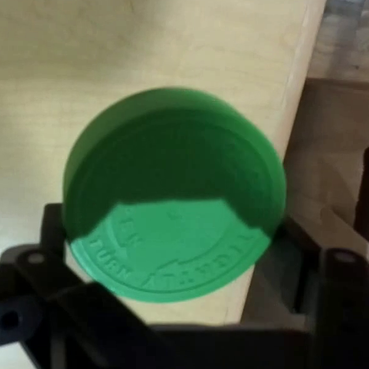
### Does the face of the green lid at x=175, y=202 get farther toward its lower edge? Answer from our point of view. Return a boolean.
True

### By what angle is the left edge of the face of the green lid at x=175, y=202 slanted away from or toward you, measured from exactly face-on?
17 degrees toward

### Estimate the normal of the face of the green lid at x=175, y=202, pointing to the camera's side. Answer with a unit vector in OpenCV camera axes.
[0.29, 0.39, -0.87]

